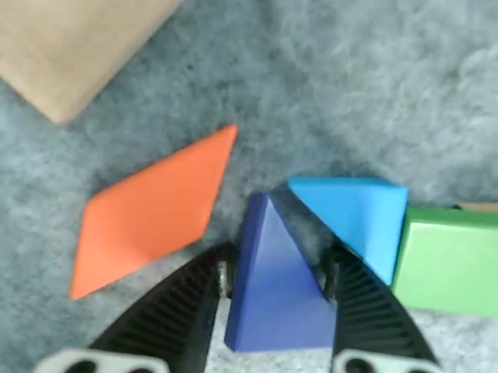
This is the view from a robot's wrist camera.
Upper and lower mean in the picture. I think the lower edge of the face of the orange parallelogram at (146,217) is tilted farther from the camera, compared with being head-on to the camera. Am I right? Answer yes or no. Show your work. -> Normal (right, down, forward): [0.02, 0.37, -0.93]
Result: Yes.
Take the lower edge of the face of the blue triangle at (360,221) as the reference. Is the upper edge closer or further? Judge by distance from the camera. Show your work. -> Normal (right, down, forward): [-0.05, 0.37, -0.93]
Result: Closer.
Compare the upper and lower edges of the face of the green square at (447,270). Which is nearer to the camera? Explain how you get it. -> Normal (right, down, forward): [-0.14, 0.49, -0.86]
Result: Upper.
